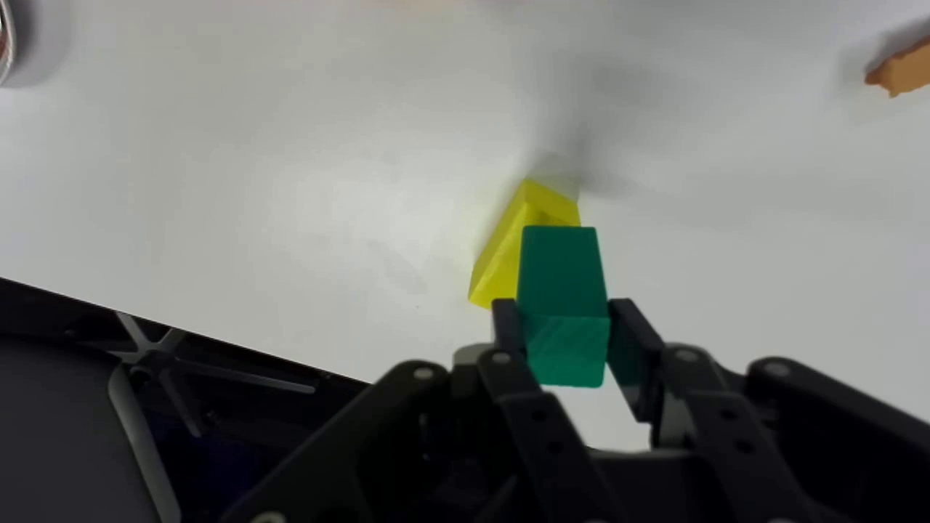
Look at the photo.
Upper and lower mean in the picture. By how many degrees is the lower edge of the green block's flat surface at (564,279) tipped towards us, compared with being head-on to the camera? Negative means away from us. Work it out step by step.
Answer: Normal (right, down, forward): (-0.05, -0.84, -0.54)
Result: 55
